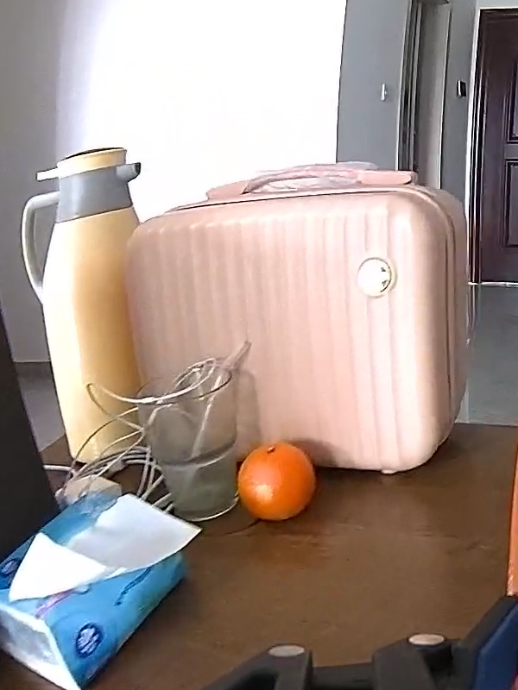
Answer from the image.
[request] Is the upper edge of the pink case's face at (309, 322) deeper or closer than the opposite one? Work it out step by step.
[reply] Normal (right, down, forward): [-0.45, 0.30, -0.84]
Result: Closer
